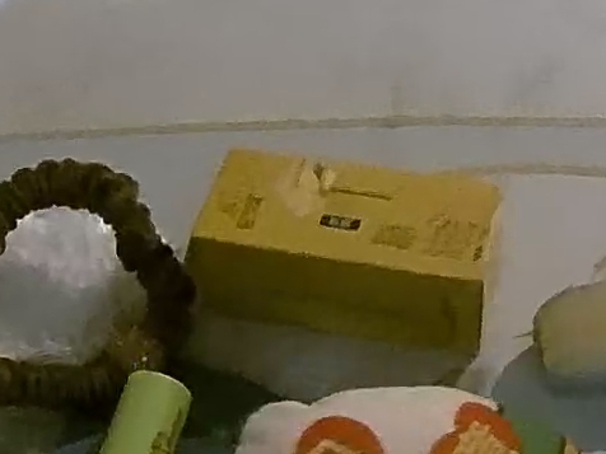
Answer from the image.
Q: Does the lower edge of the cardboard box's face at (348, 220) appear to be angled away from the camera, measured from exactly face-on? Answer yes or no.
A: no
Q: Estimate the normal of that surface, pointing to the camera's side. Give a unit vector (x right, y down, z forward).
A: (-0.13, -0.65, -0.75)
